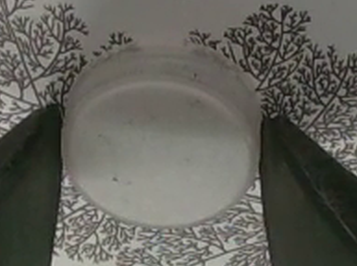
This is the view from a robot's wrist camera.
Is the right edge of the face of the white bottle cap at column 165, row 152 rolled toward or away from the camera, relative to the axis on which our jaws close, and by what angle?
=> 1° toward.
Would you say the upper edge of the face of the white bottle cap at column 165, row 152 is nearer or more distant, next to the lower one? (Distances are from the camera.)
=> Nearer.
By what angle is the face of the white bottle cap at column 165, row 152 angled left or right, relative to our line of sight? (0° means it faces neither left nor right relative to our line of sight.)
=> 2° left.
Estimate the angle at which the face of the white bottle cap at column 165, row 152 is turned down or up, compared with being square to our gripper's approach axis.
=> 23° up.
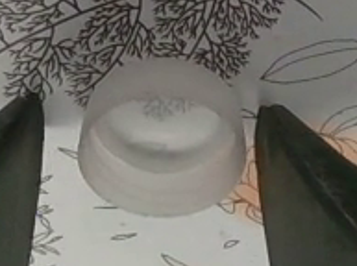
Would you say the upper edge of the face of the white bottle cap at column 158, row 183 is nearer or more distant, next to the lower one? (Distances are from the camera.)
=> Nearer.
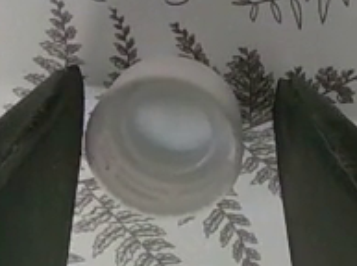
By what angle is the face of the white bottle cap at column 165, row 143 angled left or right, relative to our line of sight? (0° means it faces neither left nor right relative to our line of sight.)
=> 5° left.
